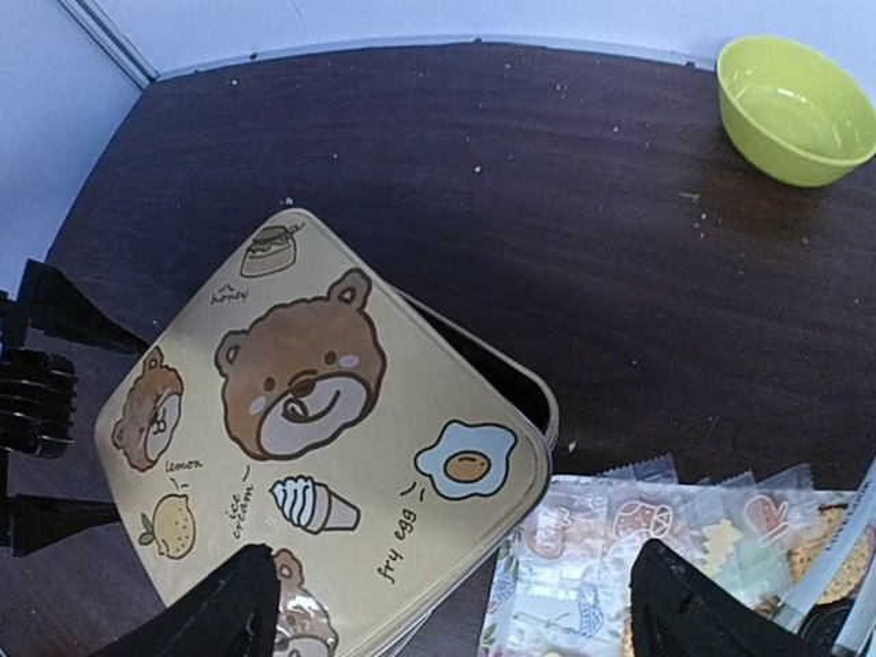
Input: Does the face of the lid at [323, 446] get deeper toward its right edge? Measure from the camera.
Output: no
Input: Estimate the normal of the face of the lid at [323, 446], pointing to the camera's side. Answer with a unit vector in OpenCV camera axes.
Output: (-0.23, -0.32, -0.92)
